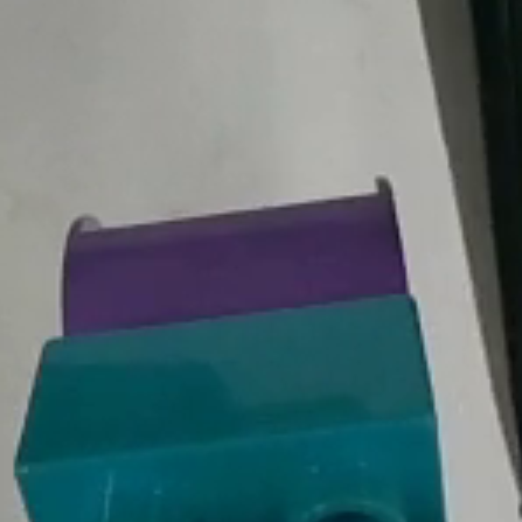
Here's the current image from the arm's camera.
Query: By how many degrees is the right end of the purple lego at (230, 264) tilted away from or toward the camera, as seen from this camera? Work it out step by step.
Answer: Ends: right (402, 244); left (56, 285)
Axis, left to right (right, down, forward): [0.99, -0.12, 0.00]
Result: Toward by 1°
